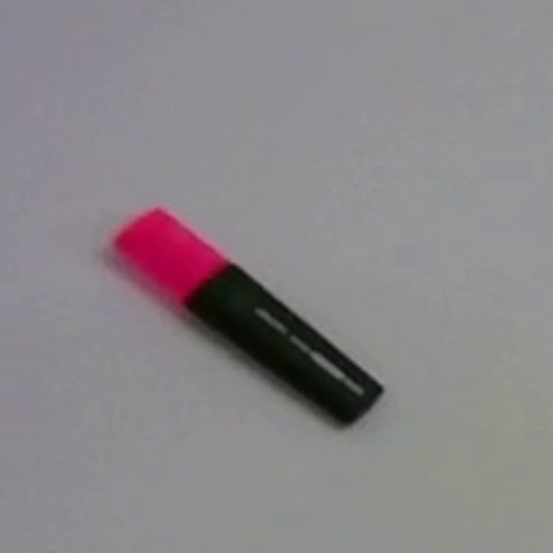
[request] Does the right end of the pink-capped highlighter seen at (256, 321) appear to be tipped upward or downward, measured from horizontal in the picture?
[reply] Downward.
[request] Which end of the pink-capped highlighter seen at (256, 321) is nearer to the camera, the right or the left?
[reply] The right end.
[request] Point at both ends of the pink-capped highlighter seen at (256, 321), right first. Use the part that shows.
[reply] (367, 408) and (130, 222)
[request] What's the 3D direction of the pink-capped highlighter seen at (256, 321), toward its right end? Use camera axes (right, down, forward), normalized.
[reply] x=0.73, y=0.62, z=-0.29
